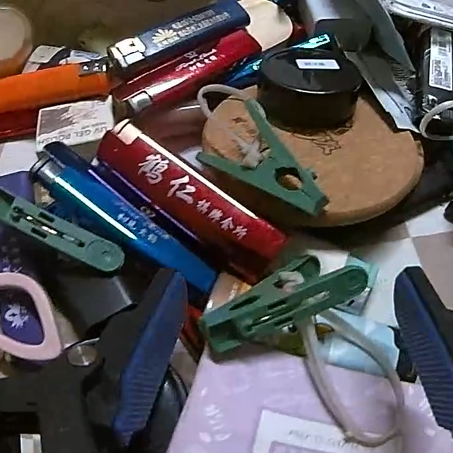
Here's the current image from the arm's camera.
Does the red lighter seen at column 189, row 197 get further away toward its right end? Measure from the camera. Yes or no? No.
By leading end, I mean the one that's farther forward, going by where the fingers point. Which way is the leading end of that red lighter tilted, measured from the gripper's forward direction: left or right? Left.
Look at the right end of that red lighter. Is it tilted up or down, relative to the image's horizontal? Down.
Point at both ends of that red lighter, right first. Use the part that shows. column 275, row 259 and column 106, row 133
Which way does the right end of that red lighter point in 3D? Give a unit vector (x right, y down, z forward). [0.80, 0.58, -0.14]
